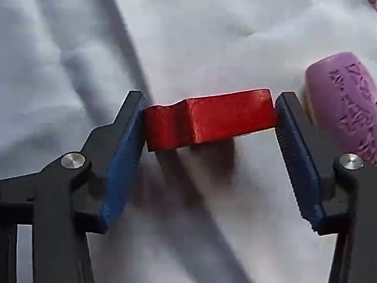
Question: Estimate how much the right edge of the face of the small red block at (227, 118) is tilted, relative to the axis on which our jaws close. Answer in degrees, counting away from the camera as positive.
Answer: 23

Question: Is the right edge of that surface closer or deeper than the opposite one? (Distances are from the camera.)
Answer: deeper

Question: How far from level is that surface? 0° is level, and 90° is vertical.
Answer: 7 degrees

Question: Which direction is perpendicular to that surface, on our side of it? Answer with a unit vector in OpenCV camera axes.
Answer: x=0.35, y=-0.01, z=-0.94

